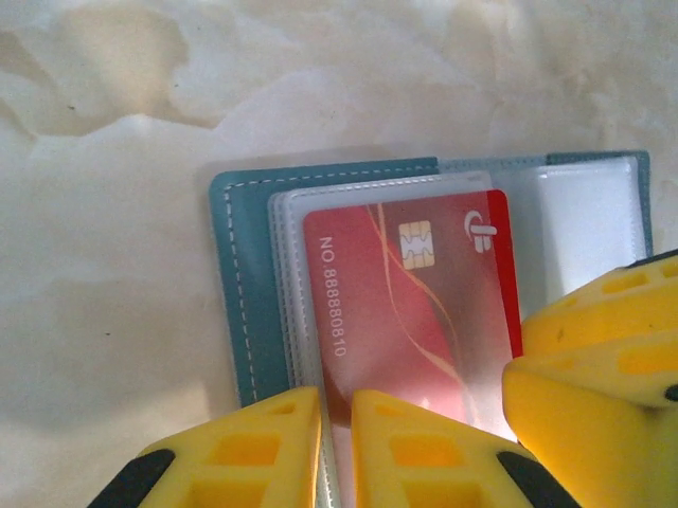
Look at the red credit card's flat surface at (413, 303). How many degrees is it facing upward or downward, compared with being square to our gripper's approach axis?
upward by 26°
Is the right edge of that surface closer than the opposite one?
no
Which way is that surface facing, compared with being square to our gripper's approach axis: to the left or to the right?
to the right
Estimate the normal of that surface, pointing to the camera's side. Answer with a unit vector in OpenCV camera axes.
x=0.27, y=0.00, z=-0.96
